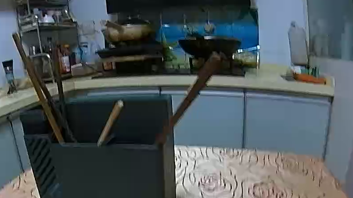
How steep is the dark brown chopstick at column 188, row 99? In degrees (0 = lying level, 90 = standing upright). 52°.
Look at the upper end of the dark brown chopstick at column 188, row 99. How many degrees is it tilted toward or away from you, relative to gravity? 23° toward me.
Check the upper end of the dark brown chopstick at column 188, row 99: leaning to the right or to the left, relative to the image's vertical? To the right.
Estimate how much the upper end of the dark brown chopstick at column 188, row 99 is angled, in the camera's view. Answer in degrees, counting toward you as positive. 29
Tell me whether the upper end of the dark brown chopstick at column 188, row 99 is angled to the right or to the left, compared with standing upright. To the right.
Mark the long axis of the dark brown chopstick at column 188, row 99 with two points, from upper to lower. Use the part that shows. column 219, row 54 and column 156, row 145
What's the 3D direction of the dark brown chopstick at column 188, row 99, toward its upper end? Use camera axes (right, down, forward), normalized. [0.48, -0.73, -0.49]
